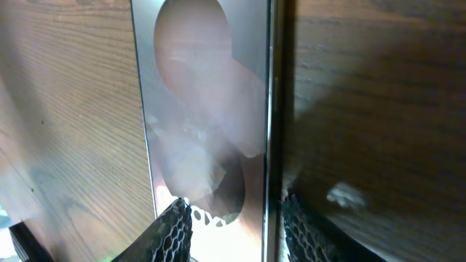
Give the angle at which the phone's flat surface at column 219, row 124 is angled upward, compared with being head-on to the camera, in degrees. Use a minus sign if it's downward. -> -17
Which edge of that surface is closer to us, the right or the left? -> Right.
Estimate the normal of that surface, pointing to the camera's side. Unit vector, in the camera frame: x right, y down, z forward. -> x=-0.56, y=0.25, z=-0.79
